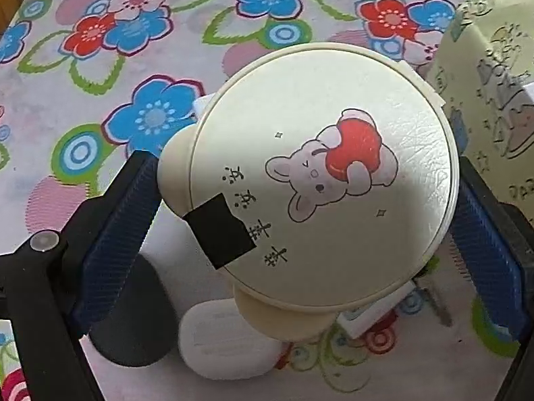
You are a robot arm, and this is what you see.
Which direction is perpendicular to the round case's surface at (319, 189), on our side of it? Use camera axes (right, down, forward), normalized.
x=-0.25, y=-0.06, z=-0.97

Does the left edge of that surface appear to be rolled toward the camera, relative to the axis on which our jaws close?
No.

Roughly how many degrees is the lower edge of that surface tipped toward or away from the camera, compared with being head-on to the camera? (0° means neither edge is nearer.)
Toward by 5°.

